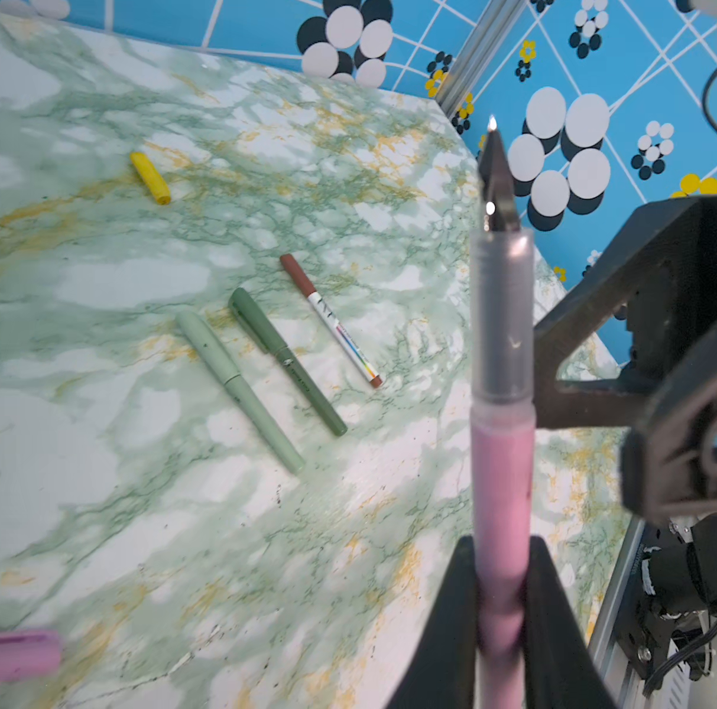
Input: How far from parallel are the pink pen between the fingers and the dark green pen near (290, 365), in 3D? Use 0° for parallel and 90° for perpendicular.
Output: 41°
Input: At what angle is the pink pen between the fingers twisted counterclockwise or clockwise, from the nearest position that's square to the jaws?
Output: CCW by 1°
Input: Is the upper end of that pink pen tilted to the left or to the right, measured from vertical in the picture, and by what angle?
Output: Left by 1°
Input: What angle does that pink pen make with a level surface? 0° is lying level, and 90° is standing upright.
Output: 39°
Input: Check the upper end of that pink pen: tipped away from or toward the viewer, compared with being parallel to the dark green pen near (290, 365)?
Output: Toward
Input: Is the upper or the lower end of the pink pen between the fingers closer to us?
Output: Upper
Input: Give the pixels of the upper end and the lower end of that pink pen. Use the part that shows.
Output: (498, 117) and (506, 708)
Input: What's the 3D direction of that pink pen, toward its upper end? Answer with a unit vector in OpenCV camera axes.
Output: x=-0.11, y=-0.95, z=-0.30
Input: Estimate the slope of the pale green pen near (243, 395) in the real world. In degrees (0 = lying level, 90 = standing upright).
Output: 2°
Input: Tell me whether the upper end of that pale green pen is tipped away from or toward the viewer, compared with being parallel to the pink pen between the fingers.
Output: Away
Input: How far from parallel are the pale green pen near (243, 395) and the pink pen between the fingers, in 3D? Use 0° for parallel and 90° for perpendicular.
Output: 38°
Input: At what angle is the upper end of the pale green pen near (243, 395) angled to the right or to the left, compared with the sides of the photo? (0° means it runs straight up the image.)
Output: Left by 36°
